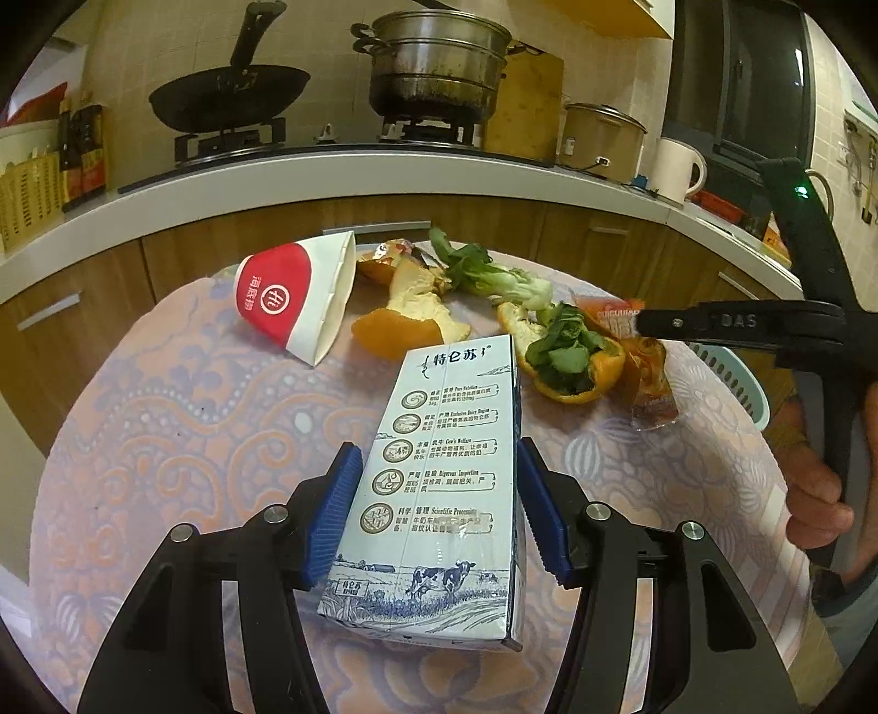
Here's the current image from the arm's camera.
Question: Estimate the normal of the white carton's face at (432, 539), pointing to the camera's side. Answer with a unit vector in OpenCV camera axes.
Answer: (-0.26, -0.83, -0.50)

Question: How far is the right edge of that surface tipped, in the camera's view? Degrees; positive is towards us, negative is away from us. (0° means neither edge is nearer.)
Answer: 18

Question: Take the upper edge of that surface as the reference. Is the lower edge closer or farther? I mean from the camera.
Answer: closer

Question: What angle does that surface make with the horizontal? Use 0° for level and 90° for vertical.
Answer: 24°

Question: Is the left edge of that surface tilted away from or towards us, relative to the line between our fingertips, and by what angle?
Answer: away by 16°

